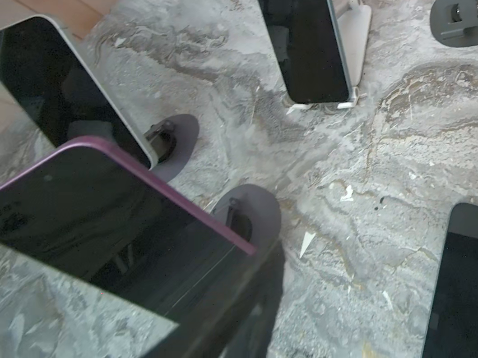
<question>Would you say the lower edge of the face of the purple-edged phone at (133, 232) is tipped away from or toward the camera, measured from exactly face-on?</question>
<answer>Away</answer>
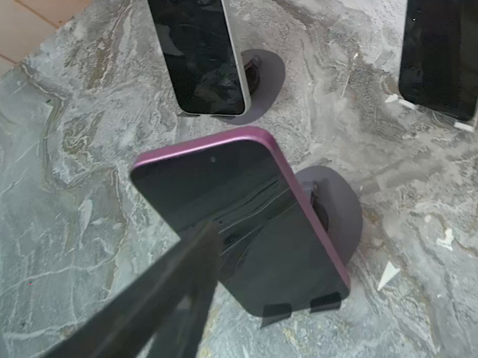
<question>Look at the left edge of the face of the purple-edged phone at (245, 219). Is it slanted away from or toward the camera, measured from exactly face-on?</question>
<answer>Away</answer>
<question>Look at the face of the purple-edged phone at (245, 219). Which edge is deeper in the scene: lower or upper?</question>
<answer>Lower</answer>
